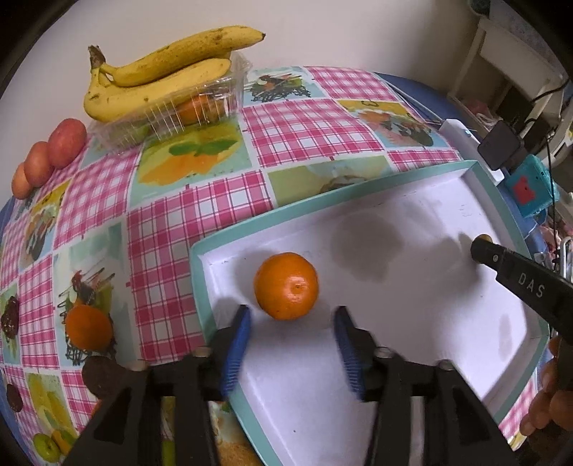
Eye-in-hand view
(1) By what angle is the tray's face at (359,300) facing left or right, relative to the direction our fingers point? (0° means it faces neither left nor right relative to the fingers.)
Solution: 3 degrees right.
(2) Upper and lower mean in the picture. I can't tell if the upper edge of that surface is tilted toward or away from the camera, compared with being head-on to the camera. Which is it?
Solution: Away.
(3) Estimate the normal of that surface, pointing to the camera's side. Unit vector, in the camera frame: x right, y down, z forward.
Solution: [0.04, -0.43, -0.90]
